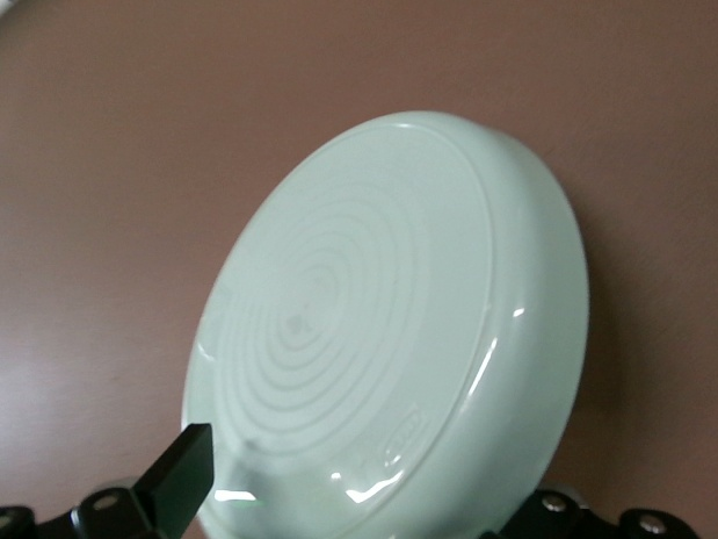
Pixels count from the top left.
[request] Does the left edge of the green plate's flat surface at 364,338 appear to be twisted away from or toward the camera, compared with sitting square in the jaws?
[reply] away
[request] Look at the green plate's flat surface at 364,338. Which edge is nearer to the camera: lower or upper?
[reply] lower
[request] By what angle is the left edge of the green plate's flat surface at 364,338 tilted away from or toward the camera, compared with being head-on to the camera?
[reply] 44 degrees away
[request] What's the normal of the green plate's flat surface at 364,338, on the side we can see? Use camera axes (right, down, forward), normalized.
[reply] x=-0.68, y=-0.38, z=-0.63
